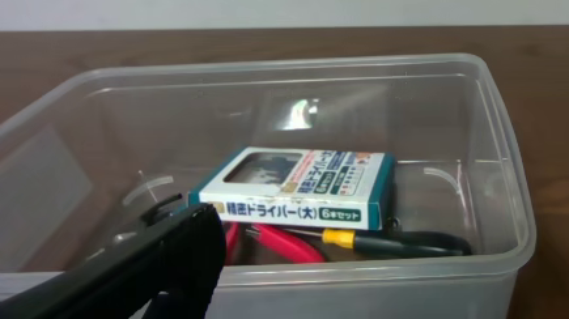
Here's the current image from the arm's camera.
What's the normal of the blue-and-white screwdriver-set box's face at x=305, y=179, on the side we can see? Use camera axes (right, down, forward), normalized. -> (-0.12, -0.88, -0.47)
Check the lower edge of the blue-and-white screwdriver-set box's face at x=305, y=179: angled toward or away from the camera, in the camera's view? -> Toward
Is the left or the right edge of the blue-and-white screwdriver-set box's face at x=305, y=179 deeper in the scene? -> Left
